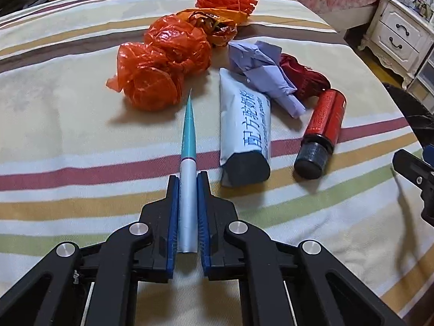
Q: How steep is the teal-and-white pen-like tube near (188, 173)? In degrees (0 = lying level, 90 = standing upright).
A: 8 degrees
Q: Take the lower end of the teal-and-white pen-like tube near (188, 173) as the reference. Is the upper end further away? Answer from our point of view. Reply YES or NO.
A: YES
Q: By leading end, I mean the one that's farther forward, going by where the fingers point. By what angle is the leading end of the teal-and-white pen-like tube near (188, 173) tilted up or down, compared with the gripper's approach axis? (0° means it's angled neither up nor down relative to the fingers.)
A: up by 29 degrees
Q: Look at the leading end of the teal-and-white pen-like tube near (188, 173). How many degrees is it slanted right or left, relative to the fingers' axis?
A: right by 1 degree
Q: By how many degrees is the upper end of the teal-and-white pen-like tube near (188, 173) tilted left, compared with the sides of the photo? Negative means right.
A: -1
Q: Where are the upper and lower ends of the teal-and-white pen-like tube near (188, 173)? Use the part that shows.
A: (189, 93) and (187, 252)
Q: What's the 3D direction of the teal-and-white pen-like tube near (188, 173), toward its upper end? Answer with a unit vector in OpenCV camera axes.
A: (-0.07, -0.80, 0.59)
